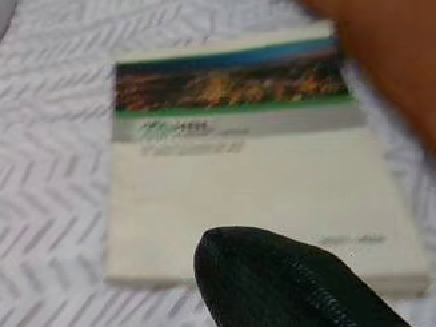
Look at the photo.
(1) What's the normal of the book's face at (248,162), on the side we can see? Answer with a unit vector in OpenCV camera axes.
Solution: [0.05, -0.72, -0.70]
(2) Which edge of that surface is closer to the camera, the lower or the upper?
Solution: The lower edge.
